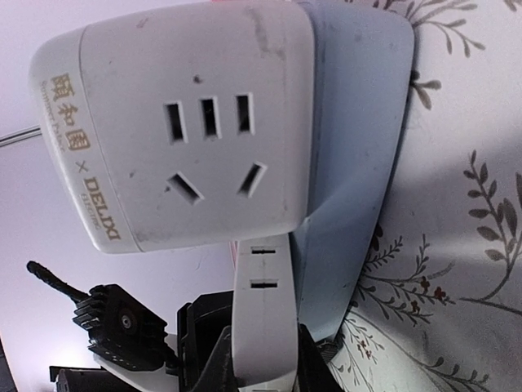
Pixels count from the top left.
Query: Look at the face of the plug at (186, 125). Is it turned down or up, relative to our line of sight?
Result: Down.
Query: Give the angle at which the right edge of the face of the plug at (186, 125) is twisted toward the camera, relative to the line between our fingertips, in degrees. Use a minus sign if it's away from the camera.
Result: -10
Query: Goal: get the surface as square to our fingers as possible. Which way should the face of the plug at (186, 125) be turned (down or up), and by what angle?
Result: Turn it 8° up.
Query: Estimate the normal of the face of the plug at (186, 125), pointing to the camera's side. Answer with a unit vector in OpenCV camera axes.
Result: (0.17, 0.54, -0.82)
